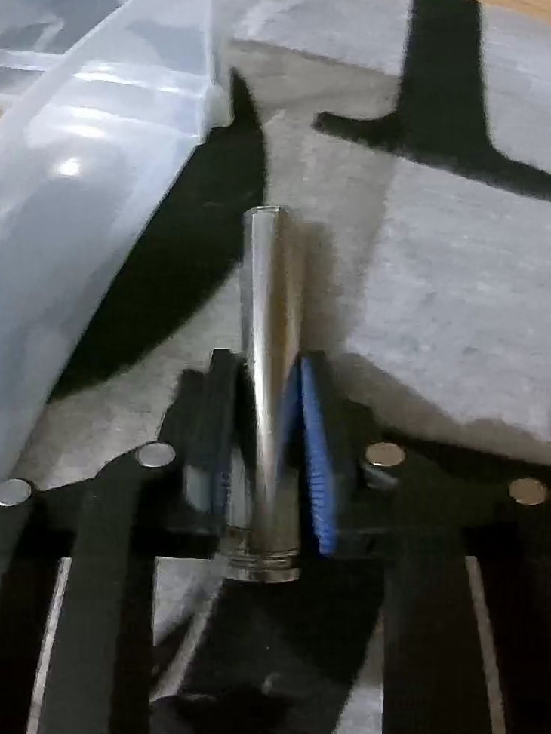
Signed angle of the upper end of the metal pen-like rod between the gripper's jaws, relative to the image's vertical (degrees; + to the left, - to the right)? 0
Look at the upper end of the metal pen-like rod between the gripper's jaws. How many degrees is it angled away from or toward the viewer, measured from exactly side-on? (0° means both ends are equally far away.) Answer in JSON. {"direction": "away", "degrees": 16}
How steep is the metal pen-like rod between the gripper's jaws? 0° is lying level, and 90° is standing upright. 1 deg
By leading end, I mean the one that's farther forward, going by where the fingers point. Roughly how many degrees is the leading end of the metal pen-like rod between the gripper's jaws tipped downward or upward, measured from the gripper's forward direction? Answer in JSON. {"direction": "up", "degrees": 45}
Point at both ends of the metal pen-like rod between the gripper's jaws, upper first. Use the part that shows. <271, 206> and <271, 582>
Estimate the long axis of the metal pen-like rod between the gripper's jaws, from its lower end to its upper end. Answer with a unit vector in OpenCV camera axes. x=-0.01, y=-0.96, z=0.29
